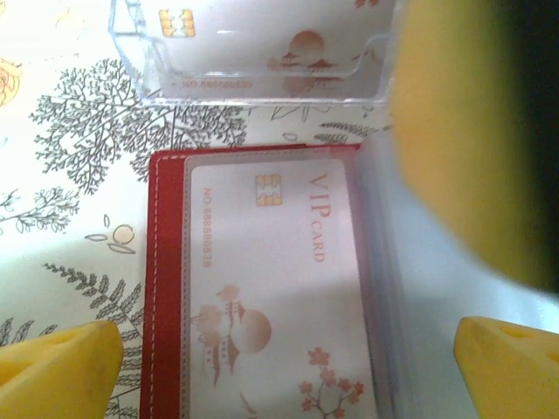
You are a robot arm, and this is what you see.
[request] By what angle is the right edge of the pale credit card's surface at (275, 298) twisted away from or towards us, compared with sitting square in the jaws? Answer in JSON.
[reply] {"direction": "away", "degrees": 2}
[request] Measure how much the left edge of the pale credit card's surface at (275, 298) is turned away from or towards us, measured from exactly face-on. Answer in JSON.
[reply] {"direction": "none", "degrees": 0}
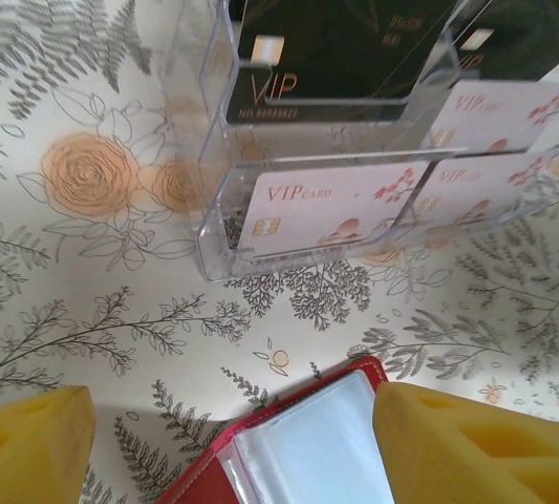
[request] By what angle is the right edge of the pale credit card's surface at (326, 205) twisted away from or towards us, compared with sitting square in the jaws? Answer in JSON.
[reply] {"direction": "away", "degrees": 21}
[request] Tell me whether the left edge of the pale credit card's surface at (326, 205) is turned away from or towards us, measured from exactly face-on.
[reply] Towards
